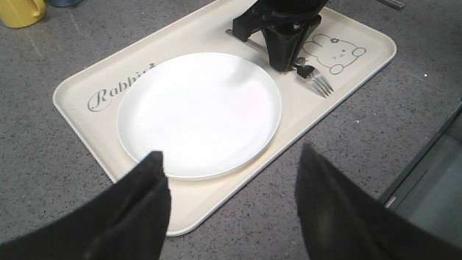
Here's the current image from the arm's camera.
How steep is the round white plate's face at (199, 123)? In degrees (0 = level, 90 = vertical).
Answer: 1°
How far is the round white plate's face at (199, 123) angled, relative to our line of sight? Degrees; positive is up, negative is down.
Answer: 39
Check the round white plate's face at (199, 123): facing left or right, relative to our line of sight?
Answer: Left
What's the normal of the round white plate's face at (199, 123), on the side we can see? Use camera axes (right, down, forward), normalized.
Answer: x=-0.08, y=-0.61, z=-0.79
